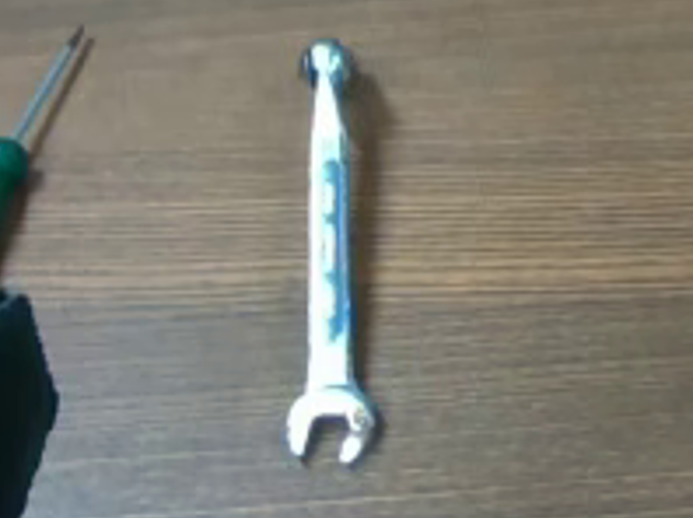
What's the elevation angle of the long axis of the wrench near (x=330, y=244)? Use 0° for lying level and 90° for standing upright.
10°

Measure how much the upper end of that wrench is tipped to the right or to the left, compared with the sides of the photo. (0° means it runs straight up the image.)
0°

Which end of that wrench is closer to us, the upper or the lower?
The lower end

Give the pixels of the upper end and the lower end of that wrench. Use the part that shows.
(x=329, y=39) and (x=332, y=466)

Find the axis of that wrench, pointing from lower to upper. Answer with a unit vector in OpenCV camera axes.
(-0.04, -0.85, 0.53)

